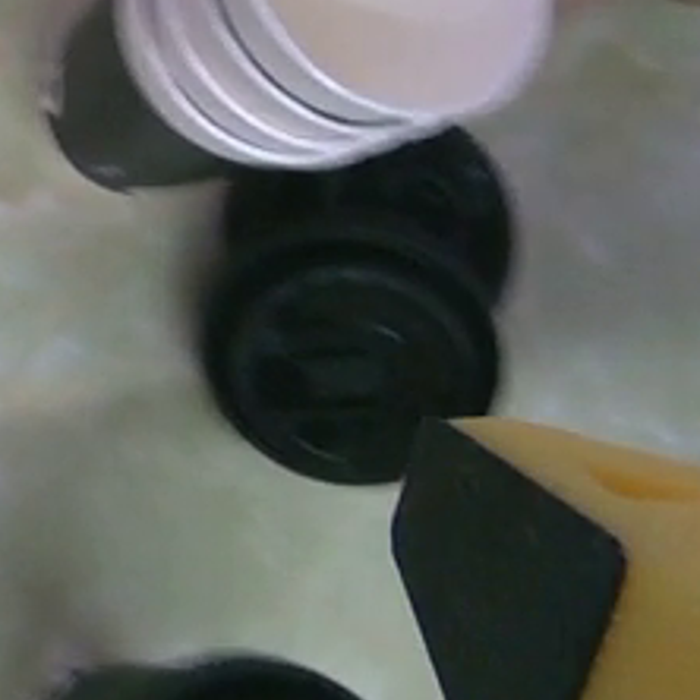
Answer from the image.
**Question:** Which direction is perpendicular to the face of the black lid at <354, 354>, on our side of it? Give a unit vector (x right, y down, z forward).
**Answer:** x=0.12, y=0.35, z=-0.93

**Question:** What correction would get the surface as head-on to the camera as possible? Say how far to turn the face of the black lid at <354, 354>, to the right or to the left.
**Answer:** Turn it 7 degrees to the left

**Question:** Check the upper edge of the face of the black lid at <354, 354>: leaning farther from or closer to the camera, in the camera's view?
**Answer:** Closer to the camera

